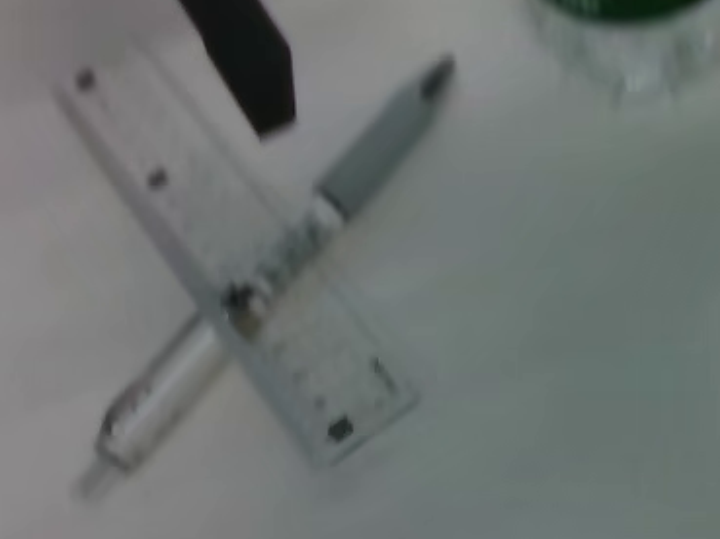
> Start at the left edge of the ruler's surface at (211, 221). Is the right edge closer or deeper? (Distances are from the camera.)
Closer.
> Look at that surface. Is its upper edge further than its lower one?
Yes.
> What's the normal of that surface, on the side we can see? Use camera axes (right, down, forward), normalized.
[-0.26, -0.51, -0.82]
